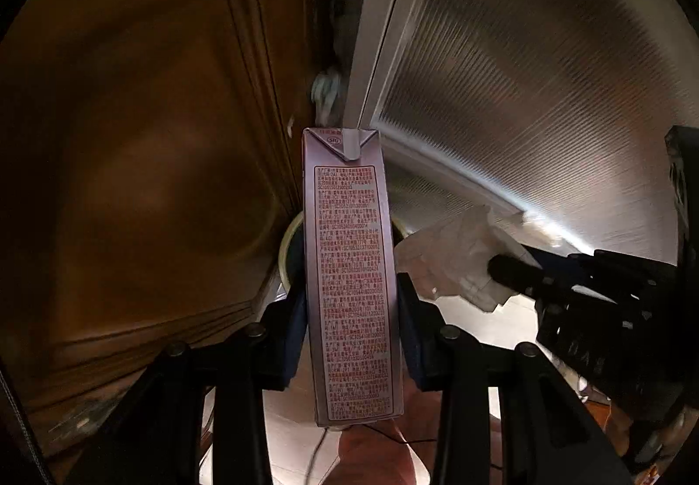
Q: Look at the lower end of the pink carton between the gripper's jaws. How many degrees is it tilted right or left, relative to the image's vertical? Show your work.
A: Ends: lower (x=362, y=424); upper (x=340, y=125)
Result: Right by 4°
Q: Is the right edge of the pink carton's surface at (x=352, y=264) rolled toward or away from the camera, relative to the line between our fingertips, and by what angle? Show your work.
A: Normal (right, down, forward): x=0.14, y=-0.20, z=-0.97
Line between the fingertips: x=1.00, y=0.00, z=0.02
Result: Away by 7°
